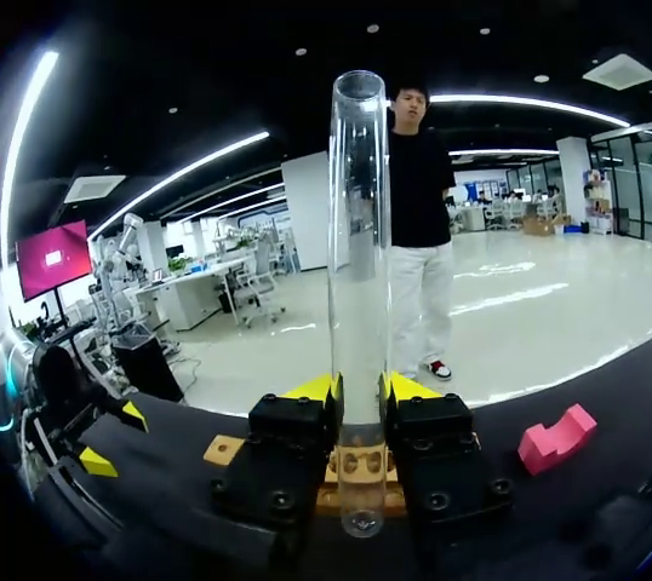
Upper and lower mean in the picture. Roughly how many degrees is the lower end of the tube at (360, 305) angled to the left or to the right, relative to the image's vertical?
1 deg to the right.
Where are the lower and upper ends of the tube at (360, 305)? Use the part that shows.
(366, 536) and (360, 70)
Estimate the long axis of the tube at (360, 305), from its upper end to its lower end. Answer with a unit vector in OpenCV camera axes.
[0.01, 1.00, 0.03]
